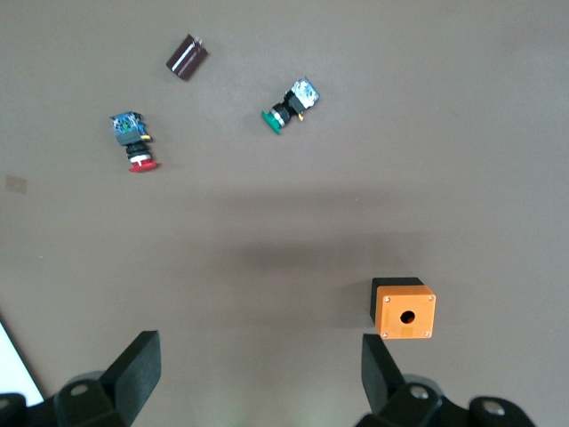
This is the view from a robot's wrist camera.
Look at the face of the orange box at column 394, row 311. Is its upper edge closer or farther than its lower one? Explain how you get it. Normal (right, down, forward): x=-0.01, y=0.27, z=-0.96
Result: Closer
